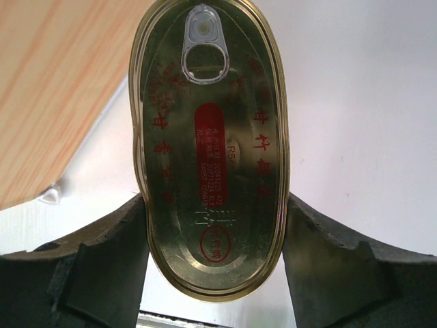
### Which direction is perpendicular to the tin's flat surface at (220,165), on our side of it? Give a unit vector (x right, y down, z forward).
(-0.06, 0.11, -0.99)

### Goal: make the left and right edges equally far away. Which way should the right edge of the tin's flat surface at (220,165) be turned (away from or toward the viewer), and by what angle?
turn it 3° away from the viewer

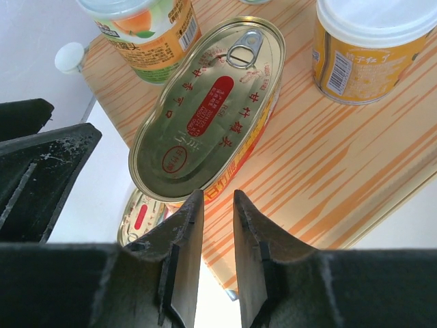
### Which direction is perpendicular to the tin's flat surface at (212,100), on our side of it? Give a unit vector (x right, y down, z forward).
(-0.25, -0.31, -0.92)

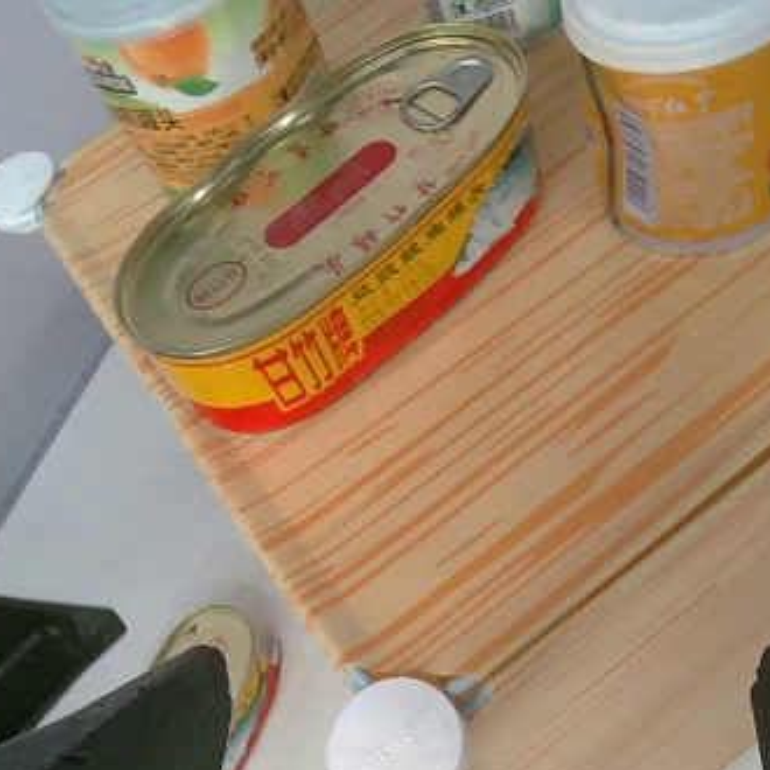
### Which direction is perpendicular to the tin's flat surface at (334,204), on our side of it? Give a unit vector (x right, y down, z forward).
(-0.30, -0.59, -0.75)

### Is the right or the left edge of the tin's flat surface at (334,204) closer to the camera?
the right edge

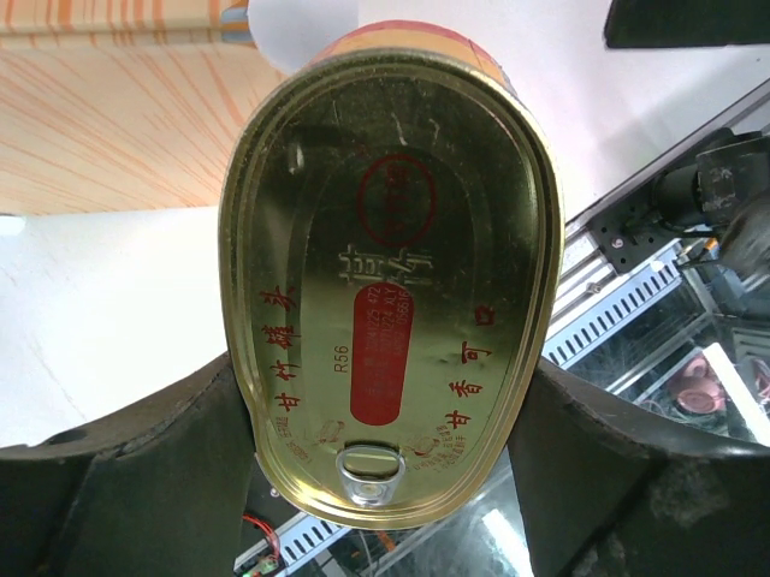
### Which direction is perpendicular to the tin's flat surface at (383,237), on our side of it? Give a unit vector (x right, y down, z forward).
(-0.05, 0.50, -0.87)

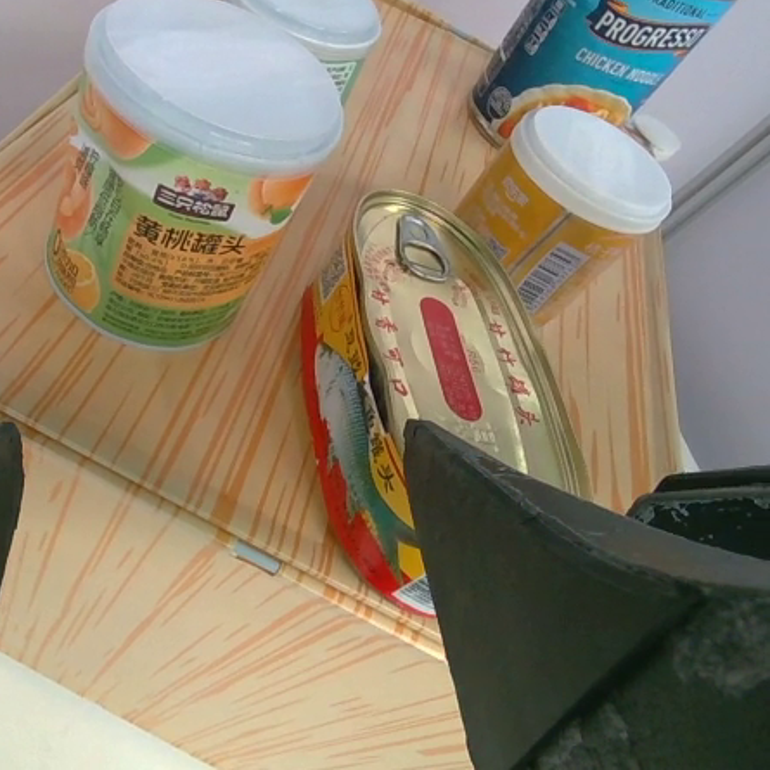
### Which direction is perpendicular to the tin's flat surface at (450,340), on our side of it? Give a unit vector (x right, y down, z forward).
(0.50, -0.54, -0.67)

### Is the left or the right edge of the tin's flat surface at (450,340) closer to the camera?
the left edge

